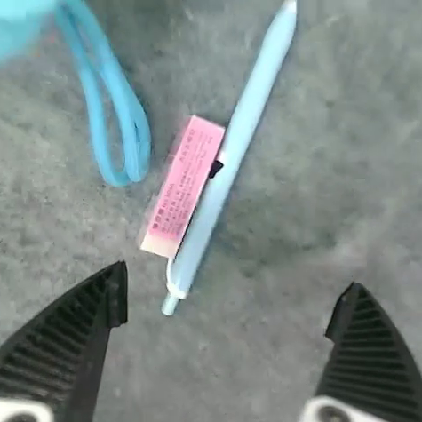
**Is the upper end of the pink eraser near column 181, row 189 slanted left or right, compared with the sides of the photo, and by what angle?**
22° right

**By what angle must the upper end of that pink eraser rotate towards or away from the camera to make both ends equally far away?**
0°

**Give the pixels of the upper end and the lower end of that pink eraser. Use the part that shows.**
column 208, row 121 and column 154, row 254

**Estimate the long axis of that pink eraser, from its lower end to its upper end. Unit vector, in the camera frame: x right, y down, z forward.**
x=0.38, y=-0.92, z=-0.02

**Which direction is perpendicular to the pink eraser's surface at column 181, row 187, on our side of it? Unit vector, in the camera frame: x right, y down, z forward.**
x=0.29, y=0.15, z=-0.95

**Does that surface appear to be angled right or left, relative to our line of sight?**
Right

